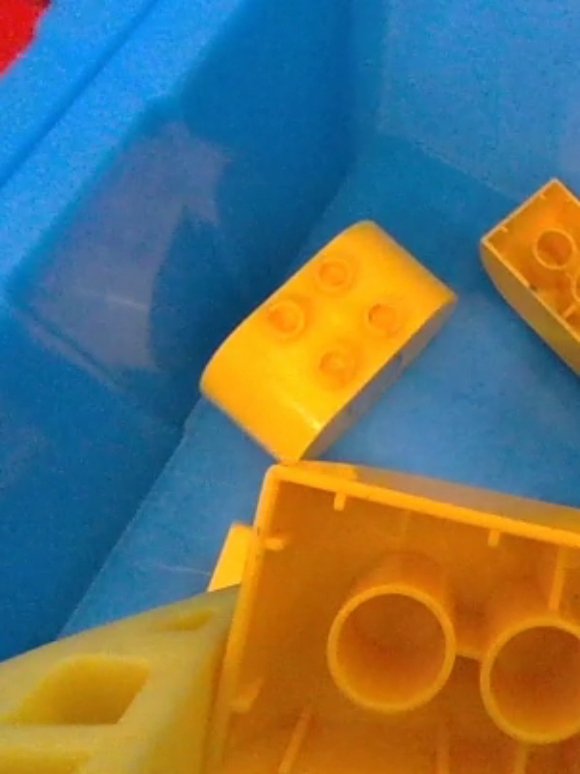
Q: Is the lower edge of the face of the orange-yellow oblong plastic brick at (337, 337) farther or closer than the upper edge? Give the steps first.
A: Normal (right, down, forward): x=-0.02, y=-0.18, z=-0.98
Result: Closer
